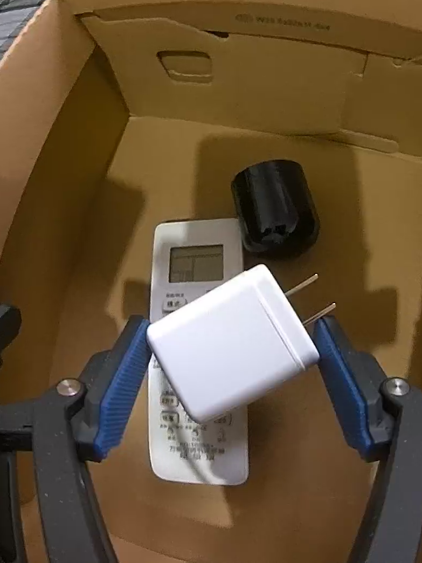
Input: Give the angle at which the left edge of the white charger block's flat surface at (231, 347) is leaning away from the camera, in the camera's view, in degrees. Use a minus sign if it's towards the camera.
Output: 6
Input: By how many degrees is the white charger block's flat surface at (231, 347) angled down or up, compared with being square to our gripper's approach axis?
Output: up by 31 degrees
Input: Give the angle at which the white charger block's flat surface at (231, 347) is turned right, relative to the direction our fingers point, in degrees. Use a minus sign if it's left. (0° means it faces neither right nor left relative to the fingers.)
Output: -7
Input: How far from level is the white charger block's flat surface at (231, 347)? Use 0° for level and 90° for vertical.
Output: 1 degree
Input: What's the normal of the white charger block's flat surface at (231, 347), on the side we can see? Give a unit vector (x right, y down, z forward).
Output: x=-0.16, y=-0.15, z=-0.98
